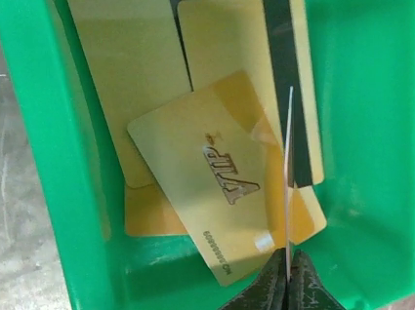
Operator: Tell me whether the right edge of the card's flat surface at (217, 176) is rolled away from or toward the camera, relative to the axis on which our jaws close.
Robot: Away from the camera
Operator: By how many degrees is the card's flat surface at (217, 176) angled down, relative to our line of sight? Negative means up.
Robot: 11
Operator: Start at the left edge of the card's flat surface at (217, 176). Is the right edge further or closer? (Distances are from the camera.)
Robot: Further
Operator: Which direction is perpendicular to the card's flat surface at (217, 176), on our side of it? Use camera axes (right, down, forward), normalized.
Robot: [0.22, 0.14, -0.96]
